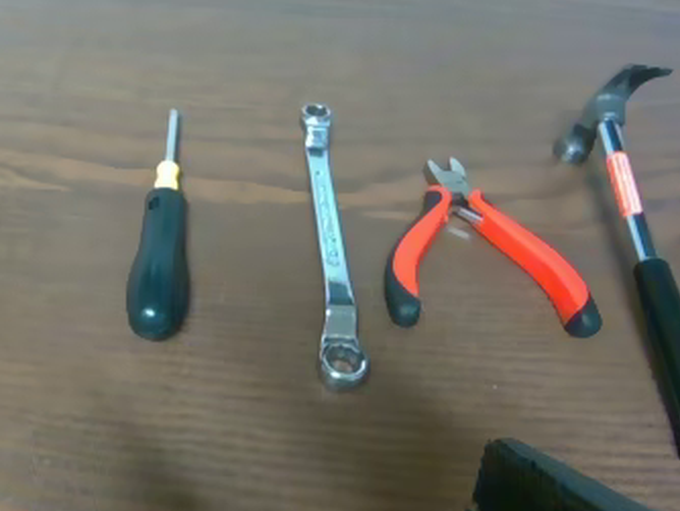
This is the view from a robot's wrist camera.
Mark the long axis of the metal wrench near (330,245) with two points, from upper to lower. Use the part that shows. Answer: (310,104) and (350,387)
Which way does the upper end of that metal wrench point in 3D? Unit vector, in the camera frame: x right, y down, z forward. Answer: [-0.11, -0.72, 0.68]
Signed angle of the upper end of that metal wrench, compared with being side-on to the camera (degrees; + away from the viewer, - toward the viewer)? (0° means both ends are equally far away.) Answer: 46
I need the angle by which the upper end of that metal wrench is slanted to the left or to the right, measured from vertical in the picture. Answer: Left by 8°.
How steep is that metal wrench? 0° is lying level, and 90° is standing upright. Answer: 2°.
